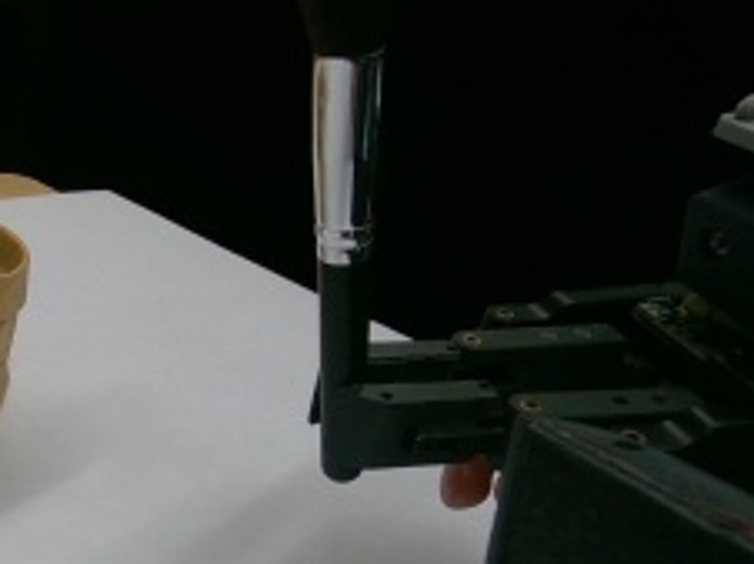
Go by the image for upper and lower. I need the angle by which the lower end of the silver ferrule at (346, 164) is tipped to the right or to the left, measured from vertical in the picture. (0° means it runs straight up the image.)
4 degrees left.
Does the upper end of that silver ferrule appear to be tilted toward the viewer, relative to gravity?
Yes.
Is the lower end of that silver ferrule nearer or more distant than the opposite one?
More distant.
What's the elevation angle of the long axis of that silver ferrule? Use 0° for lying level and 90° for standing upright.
66 degrees.
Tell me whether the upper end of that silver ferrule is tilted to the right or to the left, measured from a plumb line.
Left.
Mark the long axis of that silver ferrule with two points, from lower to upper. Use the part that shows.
(339, 265) and (353, 54)
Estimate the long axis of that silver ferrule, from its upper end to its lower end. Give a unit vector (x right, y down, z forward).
x=-0.06, y=0.85, z=0.52
